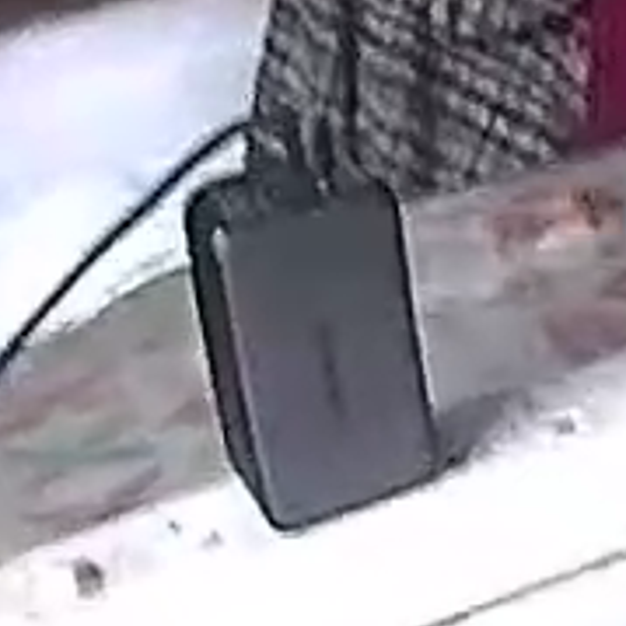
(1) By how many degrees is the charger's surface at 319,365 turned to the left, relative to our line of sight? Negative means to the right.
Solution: -14
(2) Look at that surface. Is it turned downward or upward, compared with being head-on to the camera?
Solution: downward
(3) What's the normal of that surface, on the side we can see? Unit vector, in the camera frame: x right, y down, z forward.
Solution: (0.22, 0.26, -0.94)
